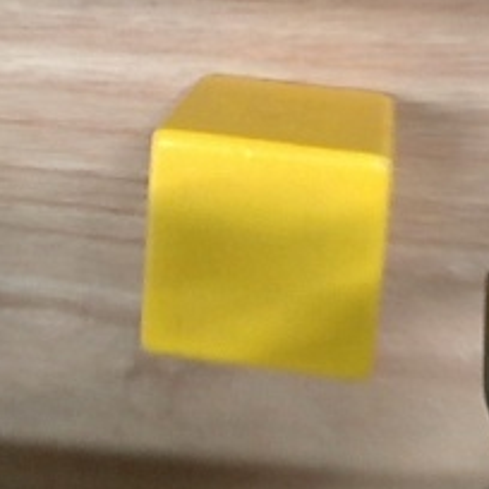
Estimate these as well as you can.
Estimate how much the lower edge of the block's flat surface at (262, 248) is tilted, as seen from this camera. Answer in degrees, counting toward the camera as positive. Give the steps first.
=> Normal (right, down, forward): [-0.16, 0.40, -0.90]
Result: -24
